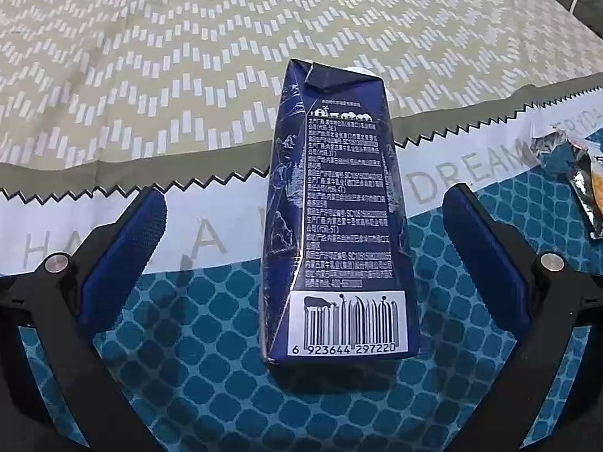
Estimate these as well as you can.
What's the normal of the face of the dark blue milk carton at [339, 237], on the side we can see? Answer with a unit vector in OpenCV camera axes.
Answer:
[0.10, -0.39, -0.92]
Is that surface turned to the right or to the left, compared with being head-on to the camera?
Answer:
to the right
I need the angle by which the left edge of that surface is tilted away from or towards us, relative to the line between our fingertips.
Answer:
6 degrees towards us
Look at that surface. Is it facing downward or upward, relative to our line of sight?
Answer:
upward
